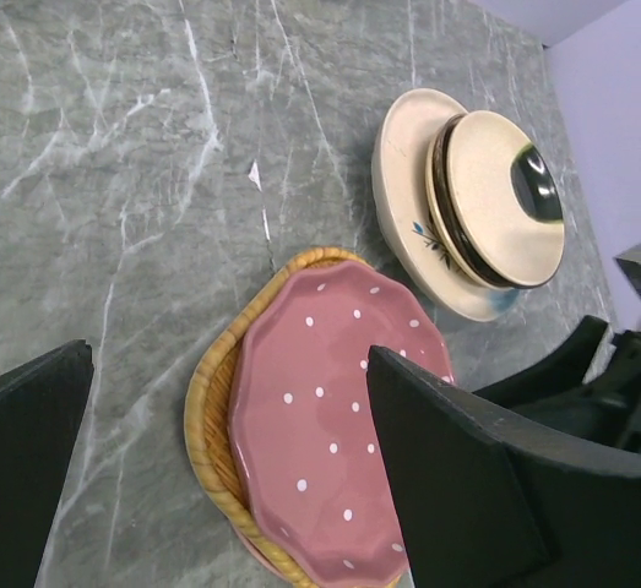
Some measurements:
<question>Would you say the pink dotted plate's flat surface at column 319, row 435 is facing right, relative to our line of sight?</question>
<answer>Yes</answer>
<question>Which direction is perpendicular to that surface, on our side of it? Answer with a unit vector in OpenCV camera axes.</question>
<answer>[0.67, -0.20, -0.72]</answer>
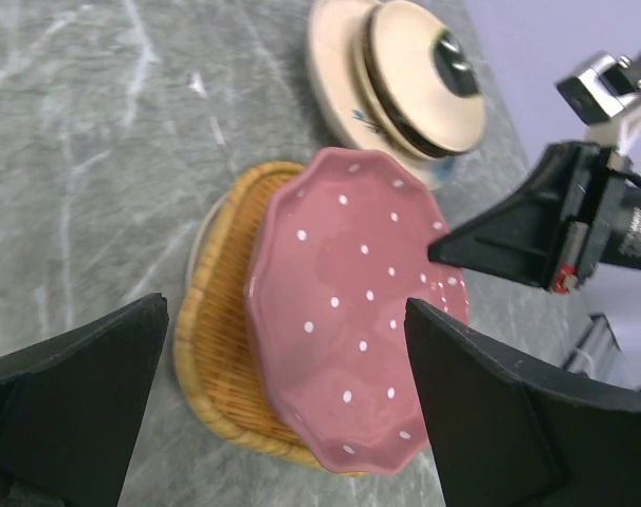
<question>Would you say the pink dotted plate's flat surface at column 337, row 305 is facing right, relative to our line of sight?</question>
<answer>Yes</answer>
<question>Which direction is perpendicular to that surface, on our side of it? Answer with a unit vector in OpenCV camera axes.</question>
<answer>[0.68, -0.18, -0.71]</answer>
